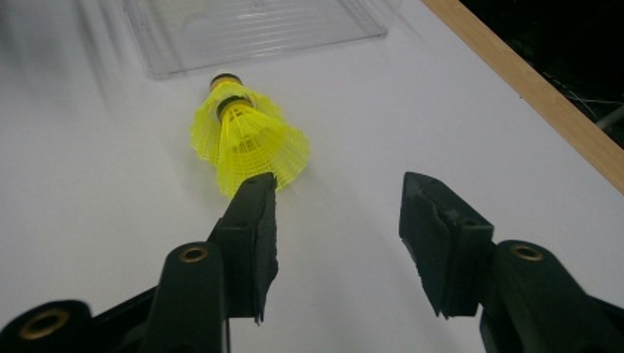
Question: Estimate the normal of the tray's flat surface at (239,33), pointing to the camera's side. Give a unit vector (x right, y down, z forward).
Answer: (0.19, -0.50, -0.85)

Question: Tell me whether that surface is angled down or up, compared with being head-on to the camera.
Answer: Up.

